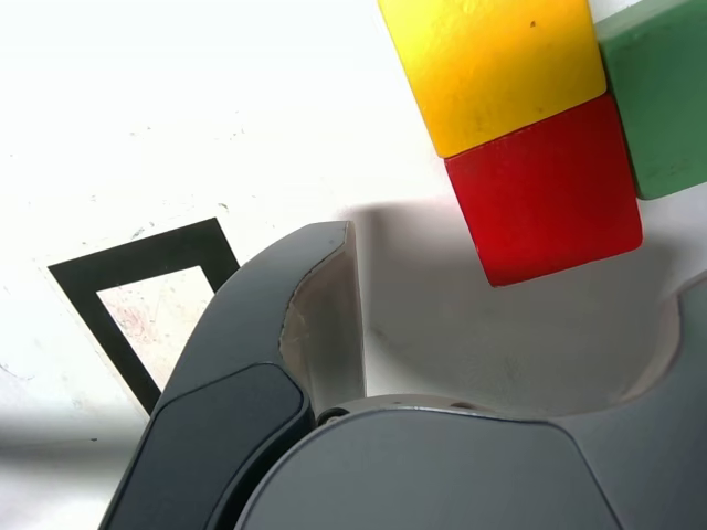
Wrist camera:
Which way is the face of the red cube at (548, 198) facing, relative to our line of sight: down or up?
Down
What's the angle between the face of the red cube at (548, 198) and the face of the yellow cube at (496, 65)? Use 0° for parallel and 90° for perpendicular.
2°
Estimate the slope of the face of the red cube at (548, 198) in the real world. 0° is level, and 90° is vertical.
2°
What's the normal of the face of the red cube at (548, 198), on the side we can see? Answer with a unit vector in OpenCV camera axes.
[-0.19, 0.42, -0.88]
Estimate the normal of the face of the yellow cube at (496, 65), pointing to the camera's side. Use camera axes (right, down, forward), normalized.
[-0.19, 0.46, -0.87]
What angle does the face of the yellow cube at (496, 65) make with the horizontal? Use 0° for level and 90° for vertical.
1°
